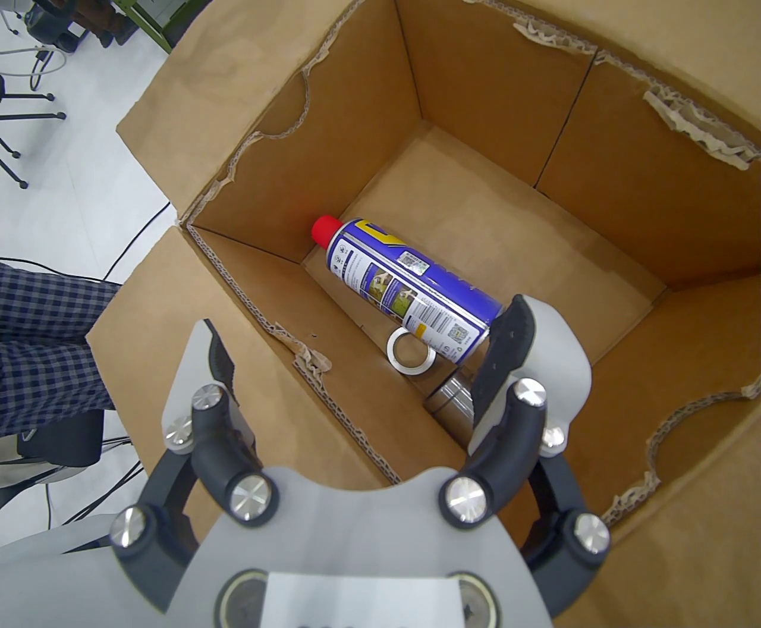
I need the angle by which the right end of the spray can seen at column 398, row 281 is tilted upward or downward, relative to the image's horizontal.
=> 36 degrees downward
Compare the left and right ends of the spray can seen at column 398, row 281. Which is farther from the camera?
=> the left end
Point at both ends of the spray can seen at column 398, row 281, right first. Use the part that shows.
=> column 481, row 343 and column 315, row 221
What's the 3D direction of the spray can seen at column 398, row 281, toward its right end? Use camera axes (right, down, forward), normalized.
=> (0.76, 0.60, -0.26)
